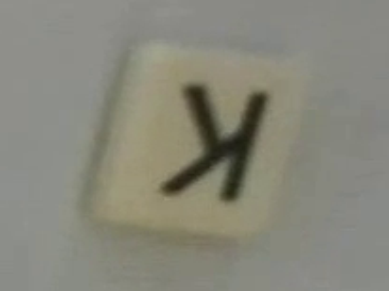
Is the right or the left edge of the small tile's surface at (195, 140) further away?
The right edge
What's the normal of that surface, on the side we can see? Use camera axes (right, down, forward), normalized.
[0.47, 0.10, -0.88]
